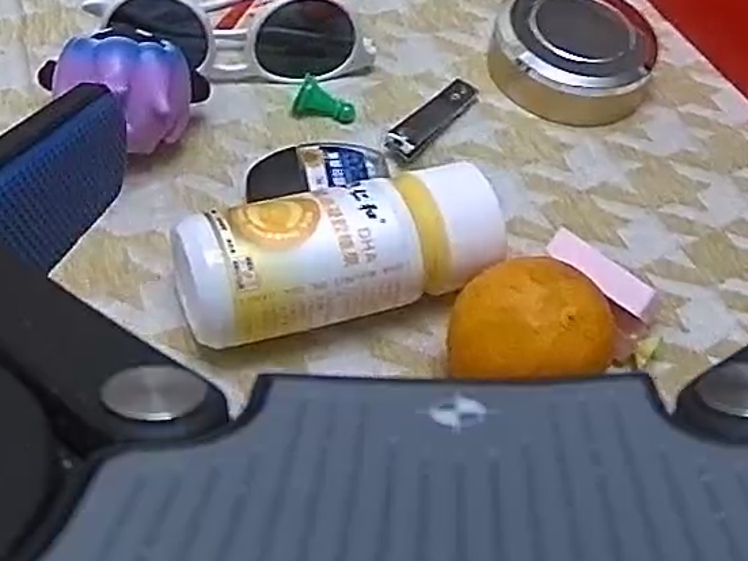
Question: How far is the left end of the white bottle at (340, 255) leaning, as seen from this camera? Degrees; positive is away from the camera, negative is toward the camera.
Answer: -18

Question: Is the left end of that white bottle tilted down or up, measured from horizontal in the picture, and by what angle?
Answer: down by 15°

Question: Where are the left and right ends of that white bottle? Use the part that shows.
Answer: (178, 293) and (501, 209)

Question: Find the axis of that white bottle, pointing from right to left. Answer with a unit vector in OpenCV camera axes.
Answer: [-0.91, 0.27, -0.32]

